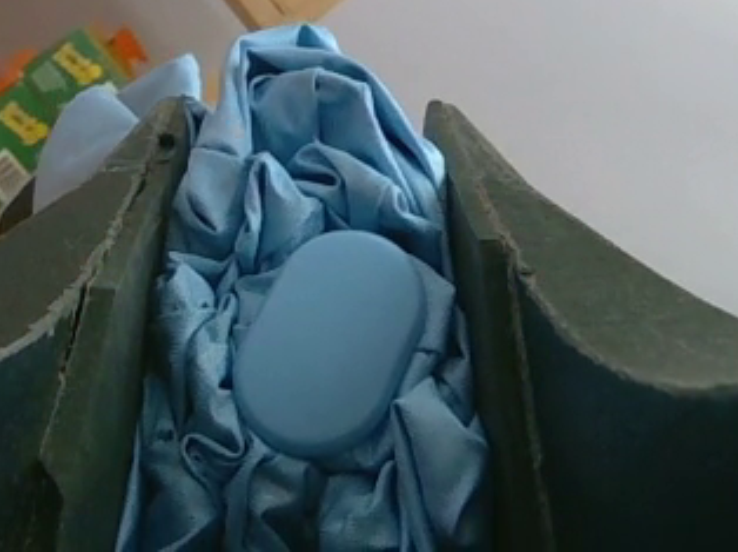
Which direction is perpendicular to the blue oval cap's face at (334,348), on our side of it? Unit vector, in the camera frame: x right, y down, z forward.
x=-0.07, y=-0.39, z=-0.92

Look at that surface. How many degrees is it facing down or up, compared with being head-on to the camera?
Up by 19°

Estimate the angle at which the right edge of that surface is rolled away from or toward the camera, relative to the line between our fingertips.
Toward by 7°

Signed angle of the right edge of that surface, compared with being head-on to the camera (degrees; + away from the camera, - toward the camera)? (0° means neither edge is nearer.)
-6

